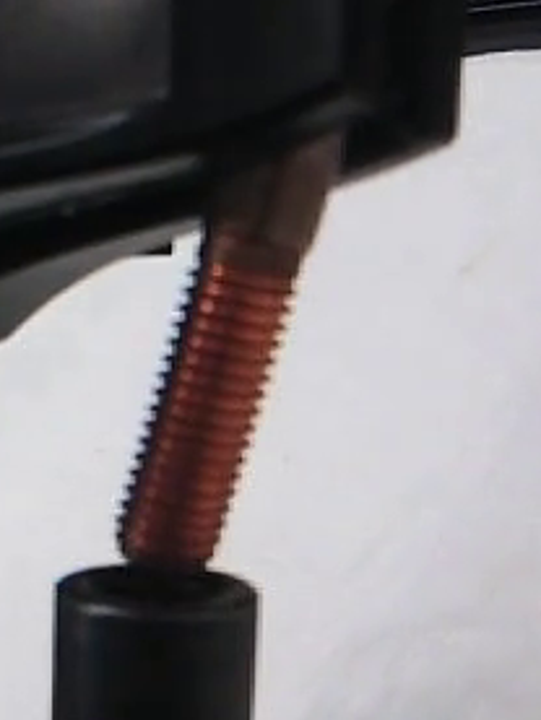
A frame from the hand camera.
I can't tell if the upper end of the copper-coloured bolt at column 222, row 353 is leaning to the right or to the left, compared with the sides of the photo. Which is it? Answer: To the right
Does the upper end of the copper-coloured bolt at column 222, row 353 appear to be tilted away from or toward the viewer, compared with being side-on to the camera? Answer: Toward the viewer
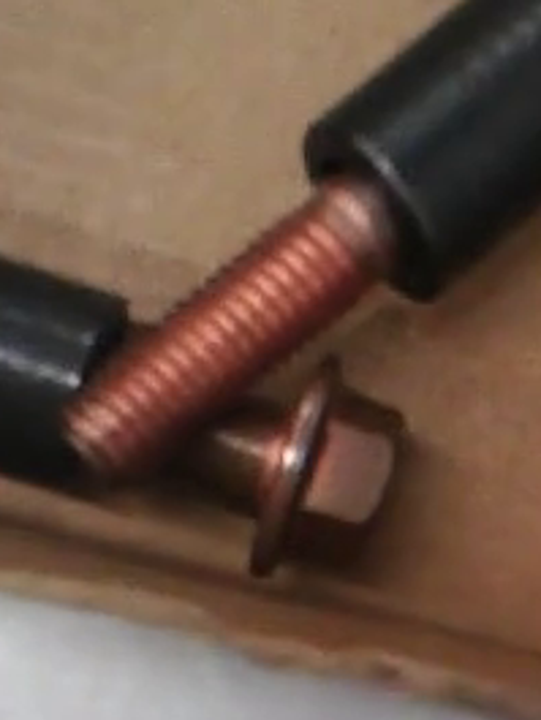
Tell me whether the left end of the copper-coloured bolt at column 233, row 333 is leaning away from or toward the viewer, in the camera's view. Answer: Toward the viewer
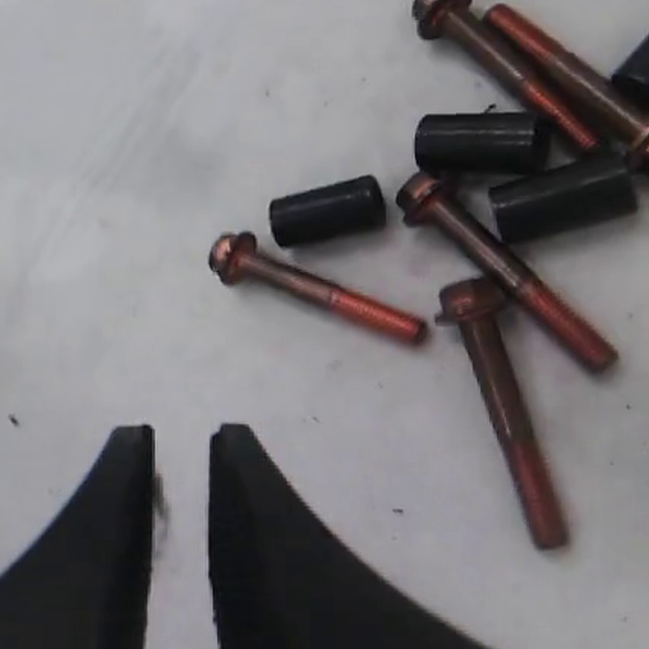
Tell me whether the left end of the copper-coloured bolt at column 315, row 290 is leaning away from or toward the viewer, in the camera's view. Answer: Away from the viewer
